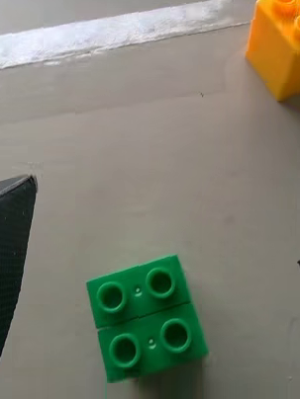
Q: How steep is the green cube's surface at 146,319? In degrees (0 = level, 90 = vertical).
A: 3°
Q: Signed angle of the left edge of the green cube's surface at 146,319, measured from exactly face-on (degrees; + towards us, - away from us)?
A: -6
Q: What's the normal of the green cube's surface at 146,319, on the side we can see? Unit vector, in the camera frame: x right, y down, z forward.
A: (-0.09, -0.39, -0.92)
